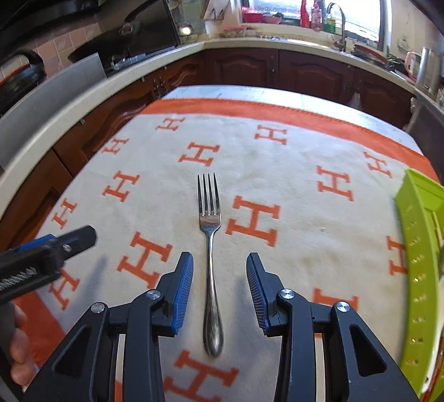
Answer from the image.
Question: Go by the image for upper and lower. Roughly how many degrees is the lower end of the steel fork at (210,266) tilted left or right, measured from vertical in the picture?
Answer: 2° right

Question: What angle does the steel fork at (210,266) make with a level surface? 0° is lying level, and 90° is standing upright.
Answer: 1°

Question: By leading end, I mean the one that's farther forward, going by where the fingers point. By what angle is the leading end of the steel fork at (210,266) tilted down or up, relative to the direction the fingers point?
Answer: 41° up

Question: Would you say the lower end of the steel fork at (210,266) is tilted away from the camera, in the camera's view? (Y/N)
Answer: N

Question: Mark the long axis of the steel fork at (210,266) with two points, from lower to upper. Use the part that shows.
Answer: (213,357) and (208,173)

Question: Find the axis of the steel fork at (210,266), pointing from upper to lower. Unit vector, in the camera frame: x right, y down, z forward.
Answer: x=0.05, y=0.79, z=-0.61

